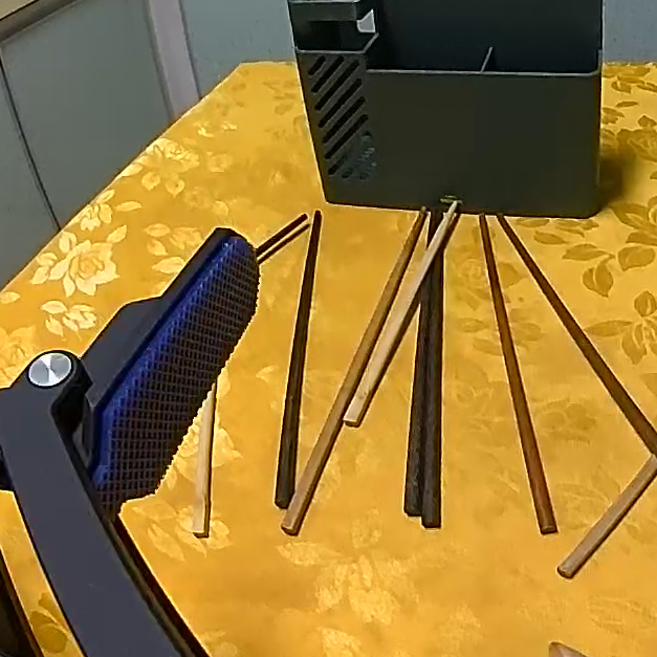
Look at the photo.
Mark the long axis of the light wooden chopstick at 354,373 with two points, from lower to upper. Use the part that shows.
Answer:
286,533 and 425,209
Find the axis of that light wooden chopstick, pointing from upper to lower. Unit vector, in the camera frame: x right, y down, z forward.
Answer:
[-0.36, 0.70, -0.62]
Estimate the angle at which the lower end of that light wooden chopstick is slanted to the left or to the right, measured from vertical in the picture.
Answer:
To the left by 23 deg.
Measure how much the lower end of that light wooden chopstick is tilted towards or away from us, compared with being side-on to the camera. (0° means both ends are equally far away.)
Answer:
Towards us by 39 deg.
